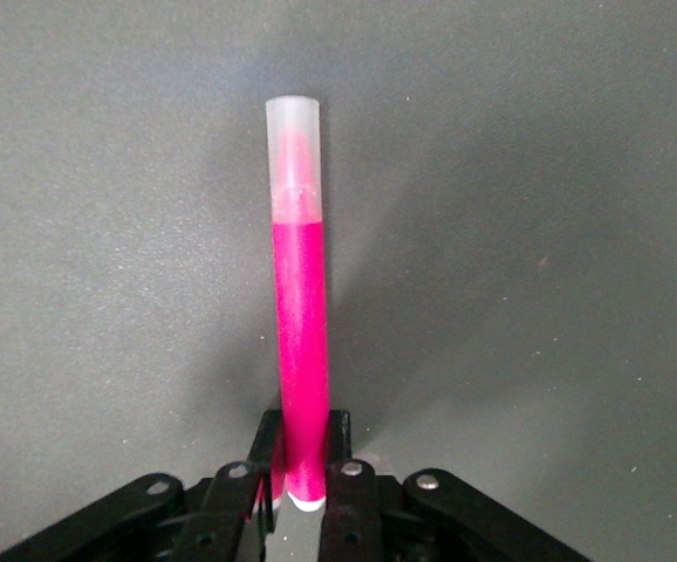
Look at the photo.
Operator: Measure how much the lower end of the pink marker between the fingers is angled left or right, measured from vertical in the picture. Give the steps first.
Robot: Ends: lower (309,511); upper (290,96)
Result: 3° right
